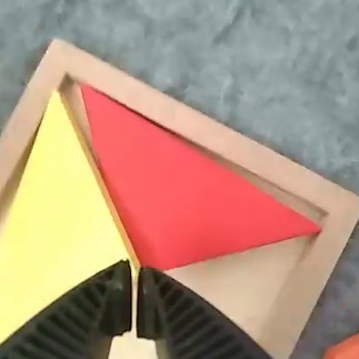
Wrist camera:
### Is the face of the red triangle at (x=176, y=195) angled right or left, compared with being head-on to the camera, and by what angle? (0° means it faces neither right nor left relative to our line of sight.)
4 degrees right

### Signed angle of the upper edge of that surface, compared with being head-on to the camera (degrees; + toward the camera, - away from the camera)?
-3

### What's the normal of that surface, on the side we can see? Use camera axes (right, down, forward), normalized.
(0.07, -0.08, -0.99)

